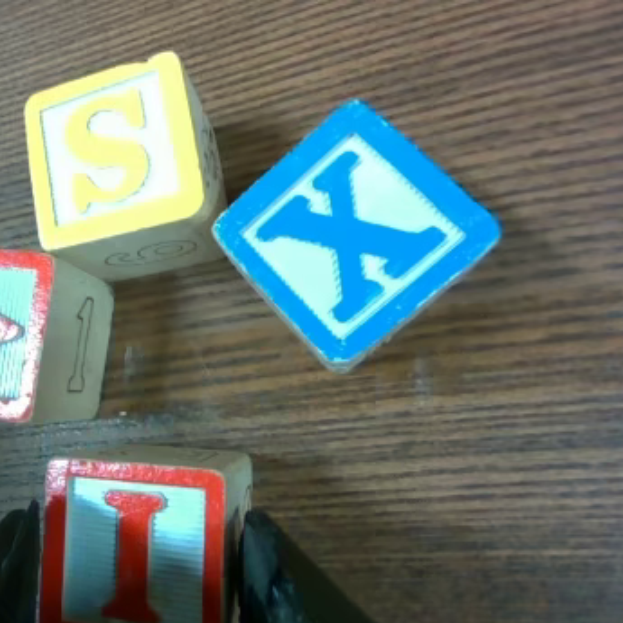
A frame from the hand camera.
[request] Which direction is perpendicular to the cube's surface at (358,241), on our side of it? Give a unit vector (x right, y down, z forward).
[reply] [-0.04, -0.13, -0.99]
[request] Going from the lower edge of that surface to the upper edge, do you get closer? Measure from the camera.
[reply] no
